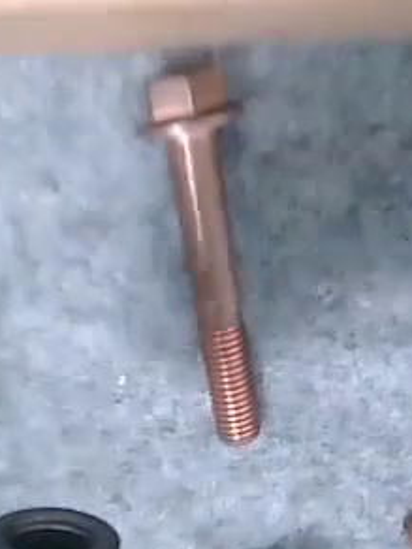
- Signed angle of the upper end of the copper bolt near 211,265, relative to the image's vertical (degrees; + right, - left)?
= -9
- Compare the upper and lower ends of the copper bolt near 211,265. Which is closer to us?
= the upper end
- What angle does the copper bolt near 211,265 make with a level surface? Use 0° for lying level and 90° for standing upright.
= 6°
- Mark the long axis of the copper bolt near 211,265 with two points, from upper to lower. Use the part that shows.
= 180,72 and 240,443
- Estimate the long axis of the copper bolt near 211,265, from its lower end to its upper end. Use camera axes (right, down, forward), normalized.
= (-0.17, -0.94, -0.30)
